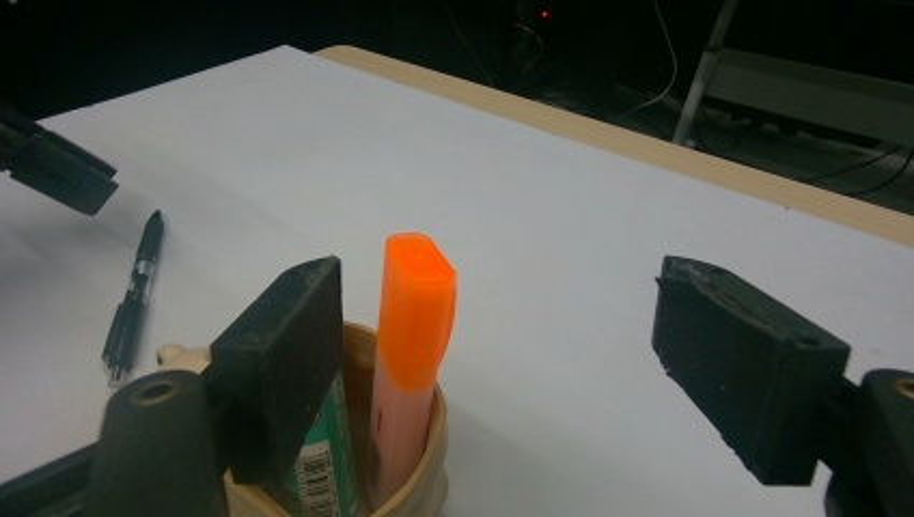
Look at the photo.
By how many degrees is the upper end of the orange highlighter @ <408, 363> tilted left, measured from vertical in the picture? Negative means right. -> -8
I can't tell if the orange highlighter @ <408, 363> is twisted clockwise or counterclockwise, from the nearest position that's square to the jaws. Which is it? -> clockwise
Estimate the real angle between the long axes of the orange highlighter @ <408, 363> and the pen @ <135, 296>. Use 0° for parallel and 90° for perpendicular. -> 81°
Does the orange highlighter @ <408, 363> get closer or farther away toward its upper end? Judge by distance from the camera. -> closer
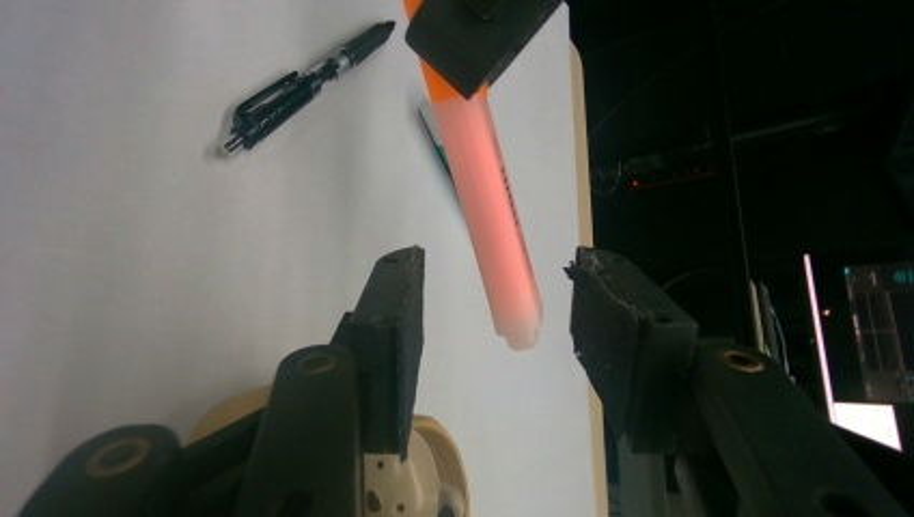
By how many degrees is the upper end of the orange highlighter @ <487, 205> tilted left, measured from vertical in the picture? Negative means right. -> 17
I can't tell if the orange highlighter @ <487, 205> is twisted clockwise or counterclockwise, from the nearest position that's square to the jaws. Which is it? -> counterclockwise
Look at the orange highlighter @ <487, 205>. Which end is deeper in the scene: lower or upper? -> lower
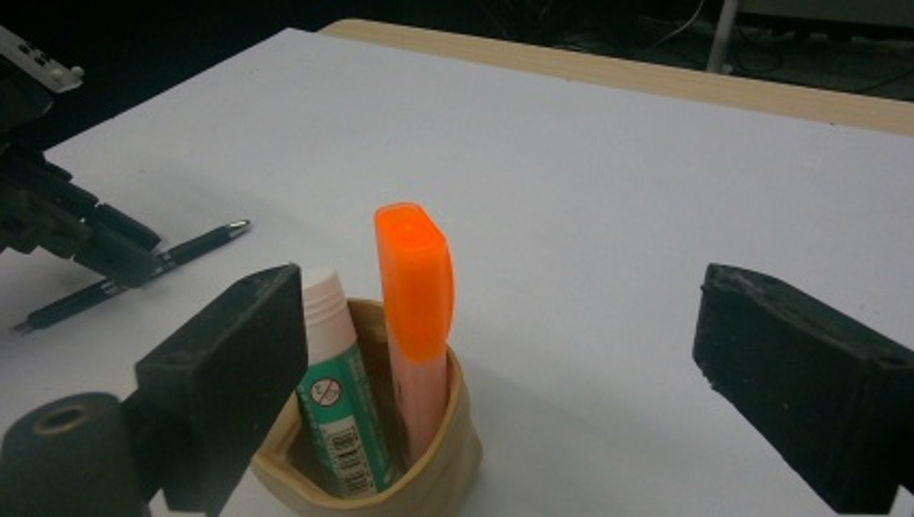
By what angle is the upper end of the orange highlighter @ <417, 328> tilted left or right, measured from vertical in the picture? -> 2° left
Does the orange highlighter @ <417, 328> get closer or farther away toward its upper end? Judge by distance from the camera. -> closer
